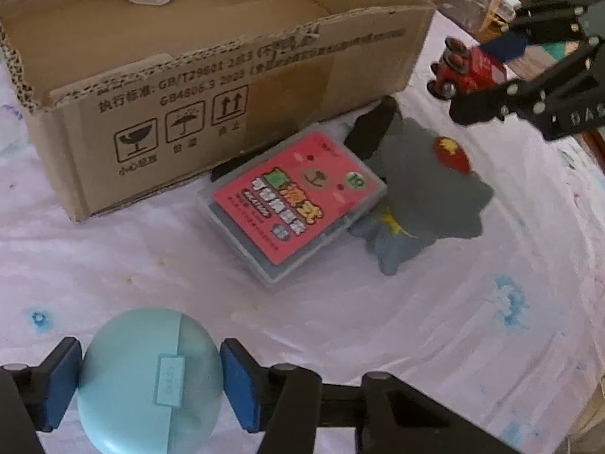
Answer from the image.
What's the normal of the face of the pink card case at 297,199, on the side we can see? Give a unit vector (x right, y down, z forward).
[0.26, -0.51, -0.82]
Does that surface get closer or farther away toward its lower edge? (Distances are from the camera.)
closer
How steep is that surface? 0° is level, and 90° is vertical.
3°
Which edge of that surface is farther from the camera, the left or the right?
right
